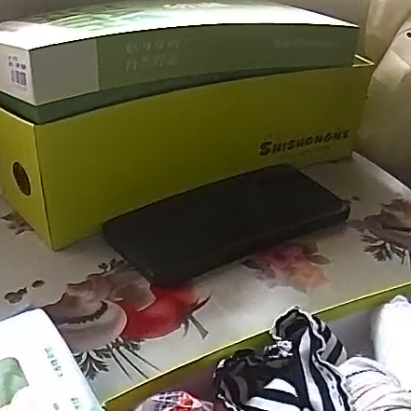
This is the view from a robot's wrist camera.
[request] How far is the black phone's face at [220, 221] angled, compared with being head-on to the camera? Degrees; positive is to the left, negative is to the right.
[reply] -6
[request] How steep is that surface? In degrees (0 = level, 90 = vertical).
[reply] 1 degree.
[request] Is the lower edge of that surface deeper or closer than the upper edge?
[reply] Closer.
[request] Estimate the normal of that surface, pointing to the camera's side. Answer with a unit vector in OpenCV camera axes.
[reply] (0.05, -0.81, -0.58)
